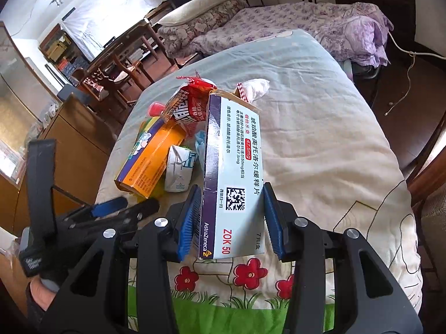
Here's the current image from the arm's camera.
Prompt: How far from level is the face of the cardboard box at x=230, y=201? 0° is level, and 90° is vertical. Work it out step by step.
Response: Normal (right, down, forward): x=0.48, y=-0.14, z=-0.87
Up: x=-0.40, y=-0.45, z=-0.80
Result: 55 degrees

